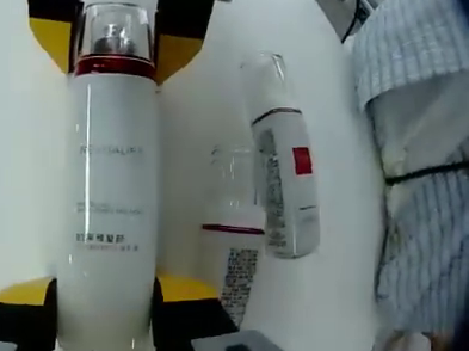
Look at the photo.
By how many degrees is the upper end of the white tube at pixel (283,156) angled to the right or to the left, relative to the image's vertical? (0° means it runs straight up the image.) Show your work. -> Ends: upper (254,56); lower (292,258)
Result: 11° to the left.
